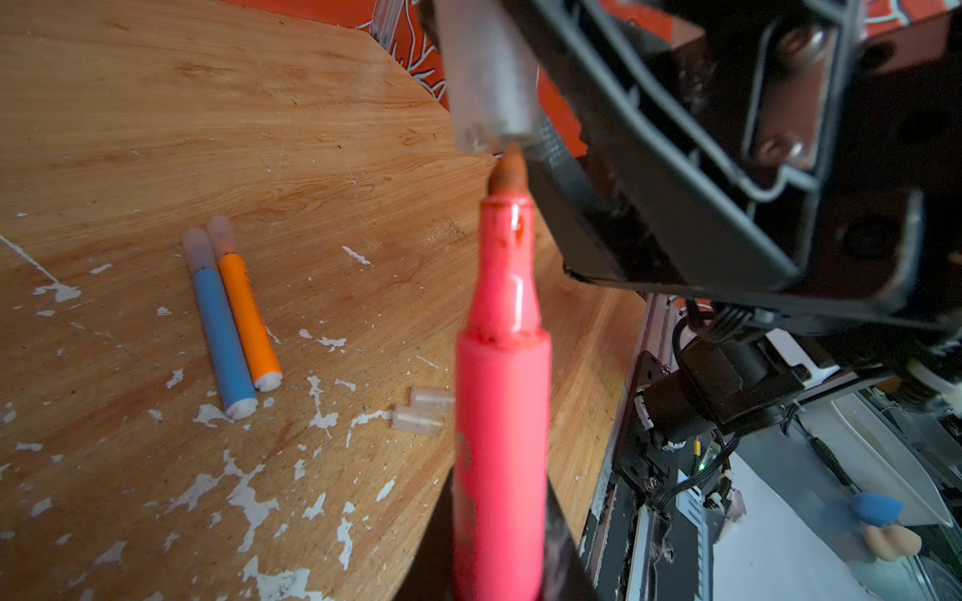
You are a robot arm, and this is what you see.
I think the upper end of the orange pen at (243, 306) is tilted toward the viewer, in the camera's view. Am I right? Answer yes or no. no
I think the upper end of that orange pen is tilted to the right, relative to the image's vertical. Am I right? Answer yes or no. no
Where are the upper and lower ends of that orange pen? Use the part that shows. (216, 216) and (269, 390)
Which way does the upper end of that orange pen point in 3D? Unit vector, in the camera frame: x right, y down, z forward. x=-0.51, y=-0.79, z=0.35
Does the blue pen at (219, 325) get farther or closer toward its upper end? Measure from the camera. farther
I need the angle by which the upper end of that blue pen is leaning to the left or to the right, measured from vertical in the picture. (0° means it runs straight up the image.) left by 16°
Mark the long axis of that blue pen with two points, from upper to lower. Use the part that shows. (191, 228) and (245, 417)
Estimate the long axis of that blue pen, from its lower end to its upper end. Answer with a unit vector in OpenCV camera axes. x=-0.52, y=-0.79, z=0.34
